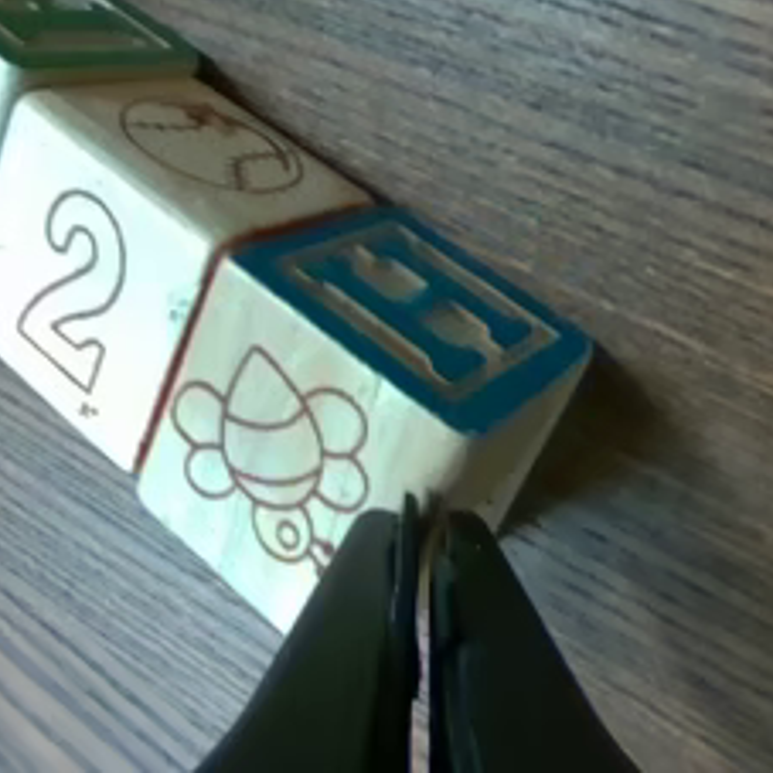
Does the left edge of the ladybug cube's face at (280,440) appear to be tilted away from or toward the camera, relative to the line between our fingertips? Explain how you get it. Normal (right, down, forward): x=-0.53, y=0.26, z=-0.81
Line between the fingertips: x=1.00, y=0.01, z=-0.04
Result: away from the camera
